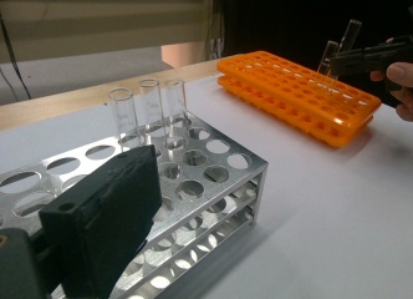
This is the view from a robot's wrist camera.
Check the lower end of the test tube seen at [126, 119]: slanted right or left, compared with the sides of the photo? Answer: right
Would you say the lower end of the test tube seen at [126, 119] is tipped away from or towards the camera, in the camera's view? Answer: away from the camera
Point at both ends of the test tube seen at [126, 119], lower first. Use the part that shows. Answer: [131, 150] and [120, 87]
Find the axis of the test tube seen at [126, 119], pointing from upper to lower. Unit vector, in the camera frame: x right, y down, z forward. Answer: (-0.08, 0.66, 0.75)
